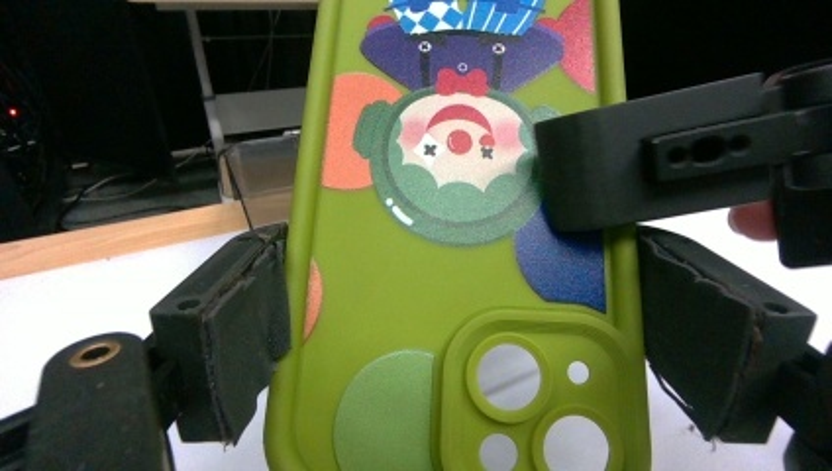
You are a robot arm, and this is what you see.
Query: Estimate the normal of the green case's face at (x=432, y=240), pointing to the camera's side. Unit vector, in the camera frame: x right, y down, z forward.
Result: [-0.03, -0.22, -0.98]
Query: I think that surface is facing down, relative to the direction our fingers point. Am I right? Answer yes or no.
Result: No.
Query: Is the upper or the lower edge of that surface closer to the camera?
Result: Lower.
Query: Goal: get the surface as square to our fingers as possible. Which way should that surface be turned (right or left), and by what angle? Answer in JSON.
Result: {"turn": "right", "degrees": 2}
